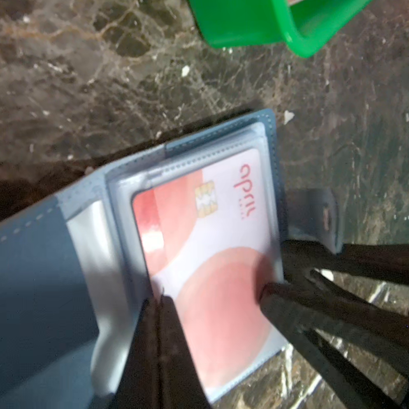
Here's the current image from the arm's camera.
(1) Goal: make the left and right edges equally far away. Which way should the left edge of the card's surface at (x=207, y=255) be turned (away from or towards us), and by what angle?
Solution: turn it away from us by 37°
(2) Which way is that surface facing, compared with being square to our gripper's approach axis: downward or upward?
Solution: upward
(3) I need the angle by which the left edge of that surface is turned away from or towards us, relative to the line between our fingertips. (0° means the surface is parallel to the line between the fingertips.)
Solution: towards us by 25°
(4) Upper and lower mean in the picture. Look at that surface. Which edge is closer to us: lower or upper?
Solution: the upper edge
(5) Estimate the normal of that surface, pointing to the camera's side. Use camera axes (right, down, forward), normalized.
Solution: [0.56, 0.23, -0.79]
